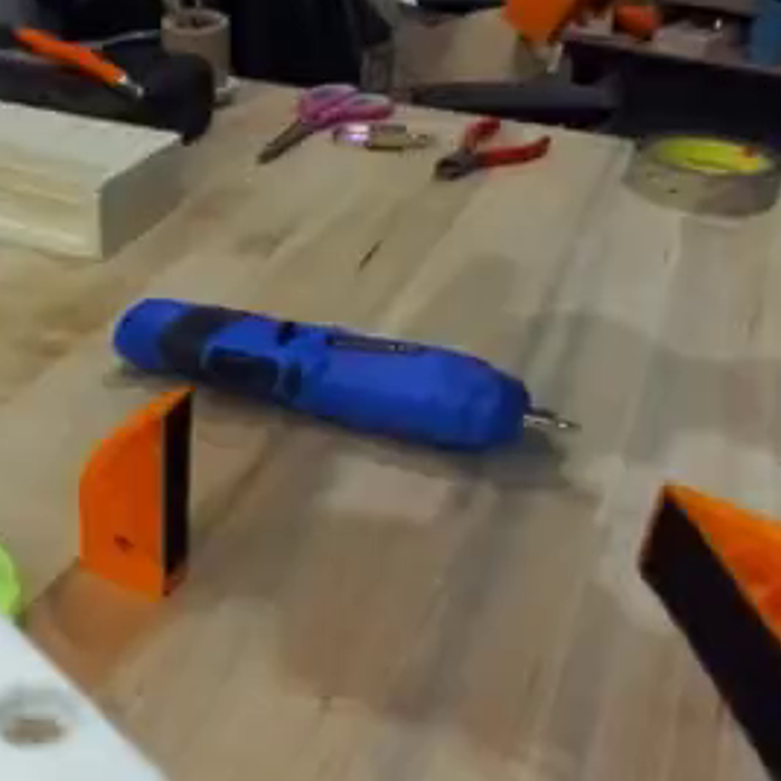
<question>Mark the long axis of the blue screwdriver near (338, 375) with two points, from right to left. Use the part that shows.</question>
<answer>(573, 432) and (117, 322)</answer>
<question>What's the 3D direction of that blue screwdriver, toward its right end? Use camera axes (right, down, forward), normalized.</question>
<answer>x=0.94, y=0.24, z=-0.23</answer>
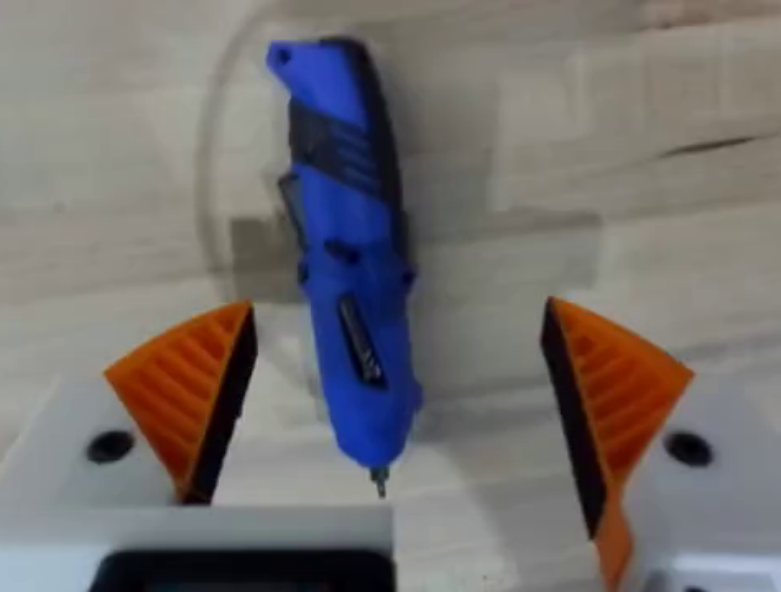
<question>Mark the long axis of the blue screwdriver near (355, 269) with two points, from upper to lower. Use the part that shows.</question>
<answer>(327, 35) and (382, 497)</answer>
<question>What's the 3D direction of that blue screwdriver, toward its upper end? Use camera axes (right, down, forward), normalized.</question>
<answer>x=-0.10, y=-0.96, z=-0.25</answer>
